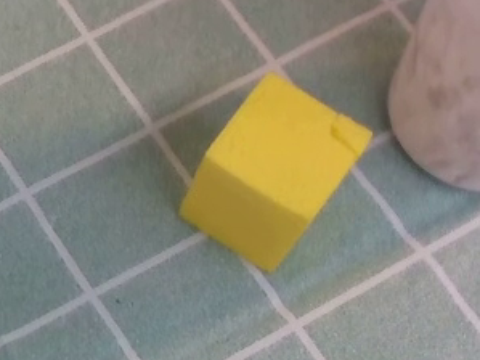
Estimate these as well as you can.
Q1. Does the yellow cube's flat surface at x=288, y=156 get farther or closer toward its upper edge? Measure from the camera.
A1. farther

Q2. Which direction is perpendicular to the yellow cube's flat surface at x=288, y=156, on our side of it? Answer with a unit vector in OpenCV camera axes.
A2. x=0.24, y=-0.47, z=-0.85

